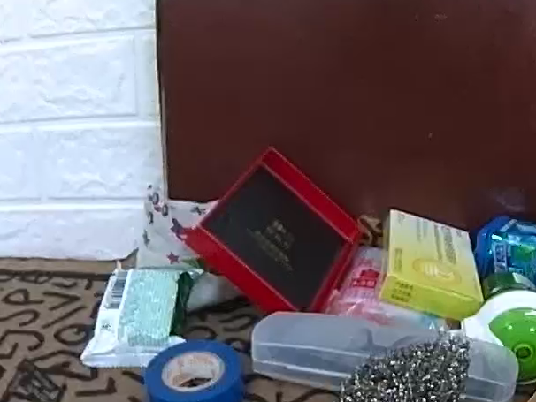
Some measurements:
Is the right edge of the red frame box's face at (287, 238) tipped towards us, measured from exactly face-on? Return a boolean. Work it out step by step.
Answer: Normal (right, down, forward): [0.59, -0.60, -0.54]
Result: false
